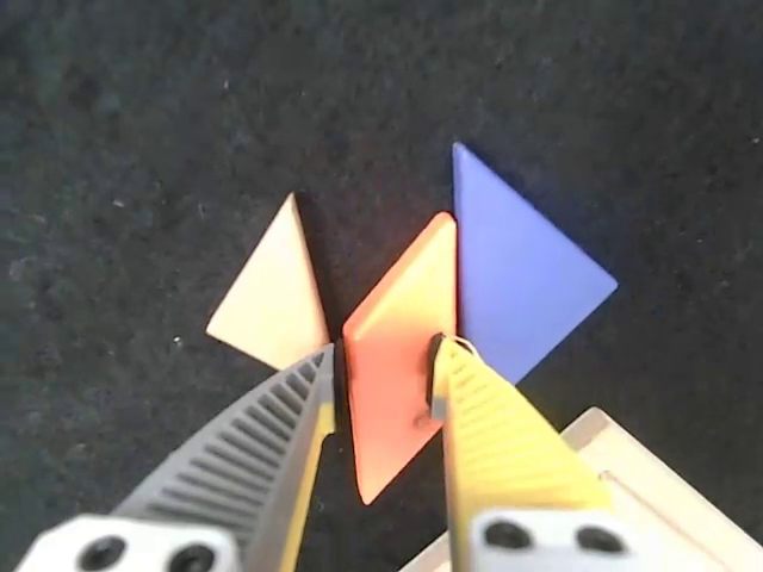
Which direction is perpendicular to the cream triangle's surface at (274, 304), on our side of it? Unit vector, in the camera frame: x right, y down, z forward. (0.02, 0.37, -0.93)
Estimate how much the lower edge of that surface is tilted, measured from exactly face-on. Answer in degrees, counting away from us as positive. 24
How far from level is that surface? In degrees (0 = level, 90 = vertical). 3°
